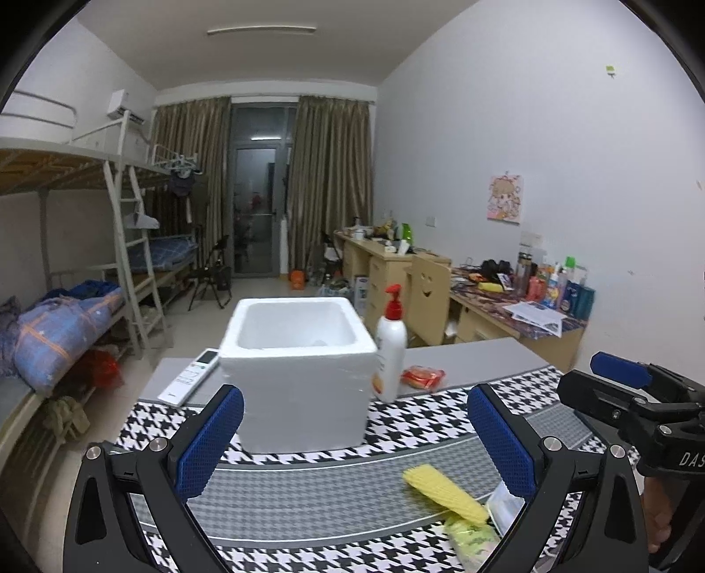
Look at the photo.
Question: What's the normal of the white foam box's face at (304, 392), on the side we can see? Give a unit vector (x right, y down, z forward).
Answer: x=0.22, y=0.29, z=-0.93

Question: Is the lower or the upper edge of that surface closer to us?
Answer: The upper edge.

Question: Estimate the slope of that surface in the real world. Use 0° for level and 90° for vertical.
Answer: 89 degrees.

